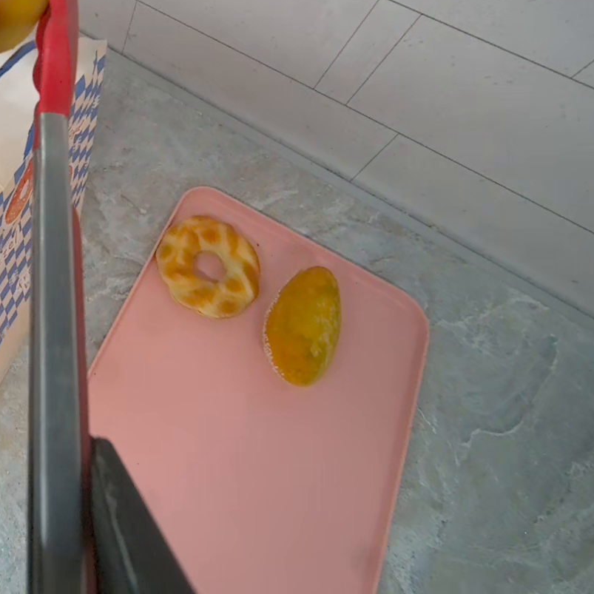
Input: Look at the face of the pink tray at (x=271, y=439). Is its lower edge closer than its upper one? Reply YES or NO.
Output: YES
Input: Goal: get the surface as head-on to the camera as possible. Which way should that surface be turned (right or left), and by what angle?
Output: turn it 25 degrees left
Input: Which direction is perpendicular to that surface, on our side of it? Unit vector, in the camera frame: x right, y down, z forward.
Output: (0.45, -0.36, -0.81)
